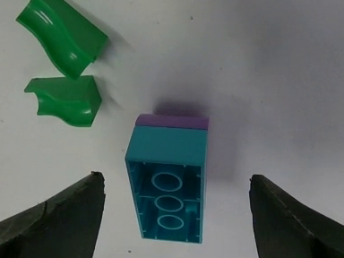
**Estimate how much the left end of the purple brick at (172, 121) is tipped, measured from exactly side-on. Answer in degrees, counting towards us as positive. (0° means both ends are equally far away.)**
-8

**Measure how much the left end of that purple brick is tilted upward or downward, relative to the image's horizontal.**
upward by 4°

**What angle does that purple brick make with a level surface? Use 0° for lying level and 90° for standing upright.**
0°

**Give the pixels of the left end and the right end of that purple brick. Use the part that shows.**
(135, 119) and (208, 124)

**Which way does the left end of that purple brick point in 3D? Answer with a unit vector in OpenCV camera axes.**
[-0.99, -0.07, 0.13]

